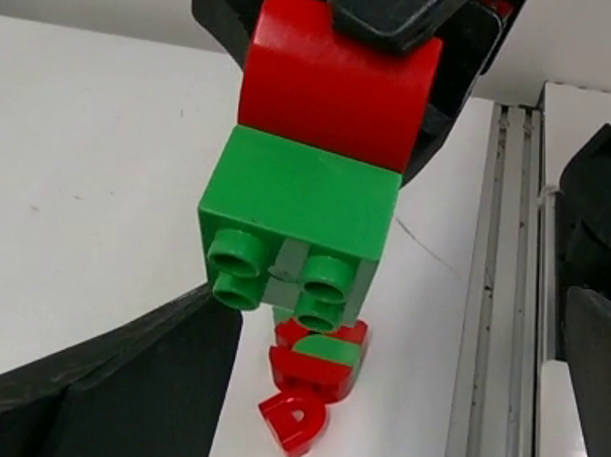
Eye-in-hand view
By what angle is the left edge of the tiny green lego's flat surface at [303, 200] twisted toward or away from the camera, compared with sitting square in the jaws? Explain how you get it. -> Normal (right, down, forward): x=0.13, y=-0.52, z=-0.84
Line between the fingertips: x=0.98, y=0.01, z=-0.19
Result: 17 degrees toward
